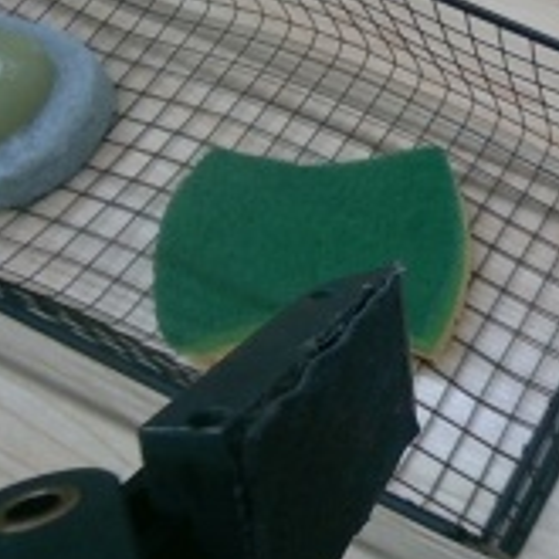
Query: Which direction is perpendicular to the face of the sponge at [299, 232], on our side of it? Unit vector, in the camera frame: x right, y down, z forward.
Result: [-0.38, -0.38, -0.85]
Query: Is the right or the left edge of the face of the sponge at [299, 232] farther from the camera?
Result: left
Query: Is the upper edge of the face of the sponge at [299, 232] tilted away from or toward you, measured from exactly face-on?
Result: away
